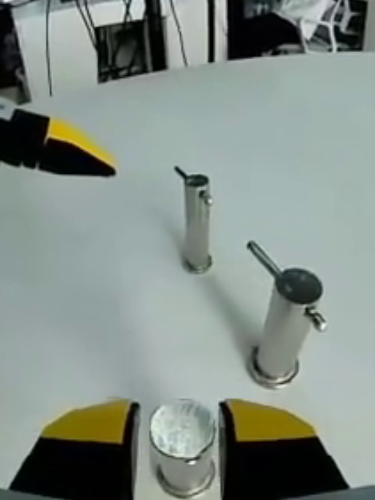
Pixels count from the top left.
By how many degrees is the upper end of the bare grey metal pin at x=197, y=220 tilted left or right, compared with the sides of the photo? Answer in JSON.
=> {"direction": "right", "degrees": 1}
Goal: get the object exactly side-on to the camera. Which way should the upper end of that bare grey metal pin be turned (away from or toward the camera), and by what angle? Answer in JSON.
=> {"turn": "away", "degrees": 39}
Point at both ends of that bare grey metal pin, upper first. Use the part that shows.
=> x=197, y=167 and x=196, y=273
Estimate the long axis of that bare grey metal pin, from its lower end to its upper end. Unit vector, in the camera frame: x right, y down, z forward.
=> [-0.01, -0.73, -0.68]
